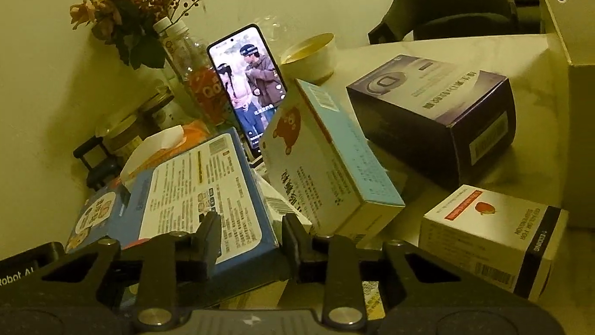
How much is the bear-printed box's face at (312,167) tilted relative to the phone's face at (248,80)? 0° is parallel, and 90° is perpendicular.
57°
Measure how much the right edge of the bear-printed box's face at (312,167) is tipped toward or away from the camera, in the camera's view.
52° toward the camera
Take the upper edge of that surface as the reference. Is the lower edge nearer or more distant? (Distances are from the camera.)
Nearer
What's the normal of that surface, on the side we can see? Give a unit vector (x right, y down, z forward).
x=-0.79, y=-0.21, z=-0.57
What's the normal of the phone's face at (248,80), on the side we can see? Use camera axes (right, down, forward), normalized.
x=-0.04, y=0.20, z=-0.98
